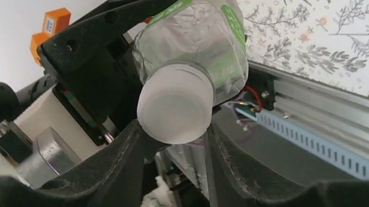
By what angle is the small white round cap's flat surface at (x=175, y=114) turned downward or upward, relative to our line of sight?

Down by 25°.

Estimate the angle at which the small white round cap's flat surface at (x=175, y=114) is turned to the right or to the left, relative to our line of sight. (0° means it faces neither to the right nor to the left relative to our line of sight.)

Left by 5°.

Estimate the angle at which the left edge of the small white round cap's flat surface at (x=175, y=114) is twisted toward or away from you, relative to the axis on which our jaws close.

Away by 4°.

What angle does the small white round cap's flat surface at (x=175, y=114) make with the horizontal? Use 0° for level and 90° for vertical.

59°.

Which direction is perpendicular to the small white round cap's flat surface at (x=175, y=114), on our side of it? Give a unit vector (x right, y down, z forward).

(-0.06, 0.39, -0.92)

